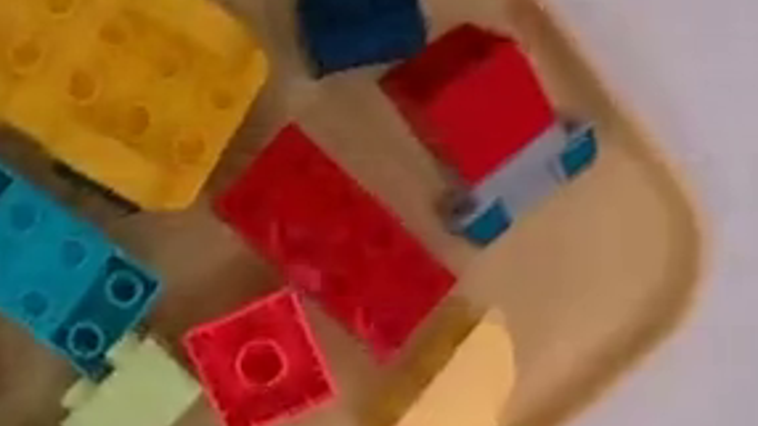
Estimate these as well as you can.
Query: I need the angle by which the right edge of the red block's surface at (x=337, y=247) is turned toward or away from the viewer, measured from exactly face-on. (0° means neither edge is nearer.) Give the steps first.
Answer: Normal (right, down, forward): [0.14, -0.02, -0.99]
Result: 6 deg away
